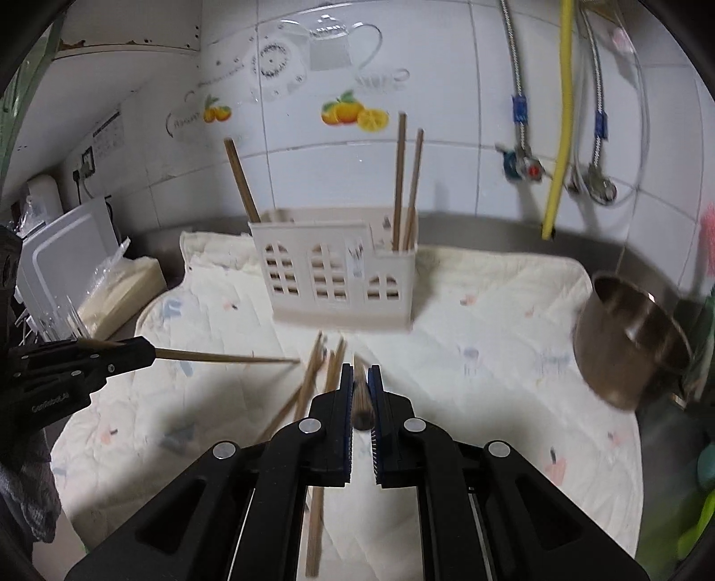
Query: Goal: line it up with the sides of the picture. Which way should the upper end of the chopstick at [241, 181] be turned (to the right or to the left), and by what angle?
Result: Turn it 18° to the right
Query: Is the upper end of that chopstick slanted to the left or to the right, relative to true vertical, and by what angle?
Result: 8° to the left
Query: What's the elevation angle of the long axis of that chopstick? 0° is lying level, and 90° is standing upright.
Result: 81°
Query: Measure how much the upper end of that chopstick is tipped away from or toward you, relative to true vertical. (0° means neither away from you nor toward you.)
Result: 2° away from me
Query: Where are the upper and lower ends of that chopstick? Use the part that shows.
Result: [227, 138] and [256, 223]
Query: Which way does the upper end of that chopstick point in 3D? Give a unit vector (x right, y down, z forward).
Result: x=-0.20, y=-0.82, z=-0.54
